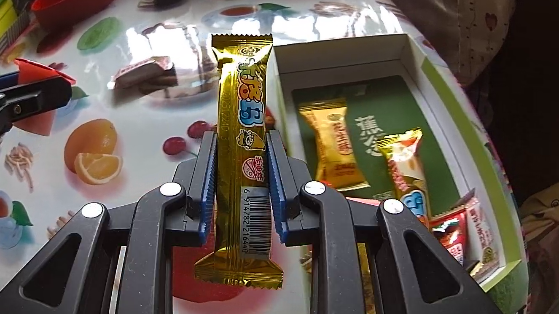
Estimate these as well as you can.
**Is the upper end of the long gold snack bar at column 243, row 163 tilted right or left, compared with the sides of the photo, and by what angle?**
right by 1 degree

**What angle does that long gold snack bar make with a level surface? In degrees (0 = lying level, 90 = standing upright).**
14 degrees

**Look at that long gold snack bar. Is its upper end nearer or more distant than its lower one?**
more distant

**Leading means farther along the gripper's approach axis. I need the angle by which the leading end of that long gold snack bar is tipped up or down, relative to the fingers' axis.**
up by 42 degrees

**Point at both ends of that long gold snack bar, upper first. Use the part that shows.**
column 245, row 35 and column 239, row 288

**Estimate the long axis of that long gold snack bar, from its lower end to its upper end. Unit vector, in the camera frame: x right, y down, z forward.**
[-0.04, -0.97, 0.25]

